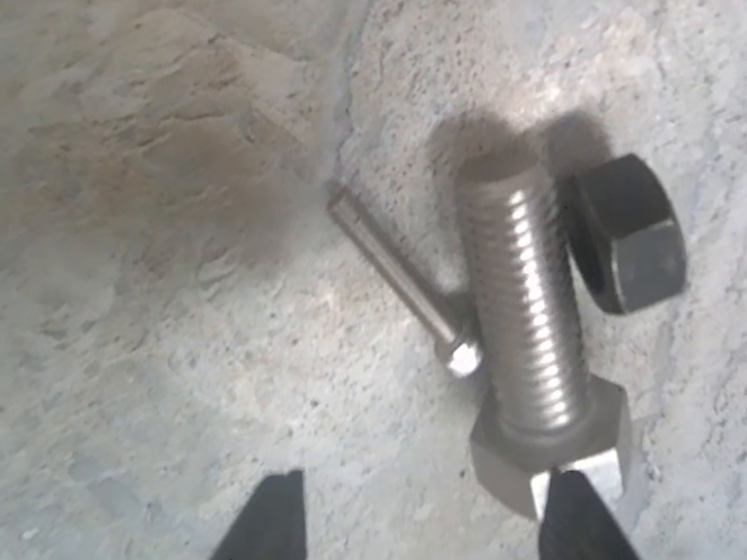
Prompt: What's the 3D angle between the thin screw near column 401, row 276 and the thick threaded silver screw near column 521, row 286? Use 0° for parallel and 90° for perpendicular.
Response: 26°

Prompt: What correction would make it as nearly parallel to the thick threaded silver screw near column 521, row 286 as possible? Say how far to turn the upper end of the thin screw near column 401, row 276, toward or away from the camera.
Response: Turn it toward the camera by 1°

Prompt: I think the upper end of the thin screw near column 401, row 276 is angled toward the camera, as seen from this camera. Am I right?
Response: Yes

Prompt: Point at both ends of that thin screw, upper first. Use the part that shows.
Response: column 326, row 189 and column 479, row 367

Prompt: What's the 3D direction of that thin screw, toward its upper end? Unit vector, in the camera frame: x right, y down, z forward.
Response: (-0.64, -0.66, -0.40)

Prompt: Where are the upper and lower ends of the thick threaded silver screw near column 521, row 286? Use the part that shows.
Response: column 496, row 149 and column 549, row 437

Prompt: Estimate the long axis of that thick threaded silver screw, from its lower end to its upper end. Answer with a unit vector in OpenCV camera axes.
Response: (-0.23, -0.87, -0.43)

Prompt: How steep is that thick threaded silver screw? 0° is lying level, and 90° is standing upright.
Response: 6°

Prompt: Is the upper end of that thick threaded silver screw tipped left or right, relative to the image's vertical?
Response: Left

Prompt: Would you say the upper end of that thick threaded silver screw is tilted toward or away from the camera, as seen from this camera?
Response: Toward the camera

